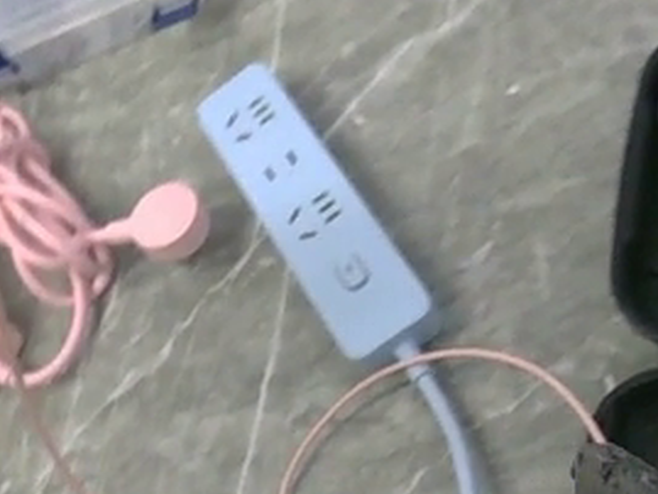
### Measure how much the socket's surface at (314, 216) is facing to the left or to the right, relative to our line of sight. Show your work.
Normal (right, down, forward): x=-0.37, y=-0.41, z=-0.83
Result: to the left by 25°

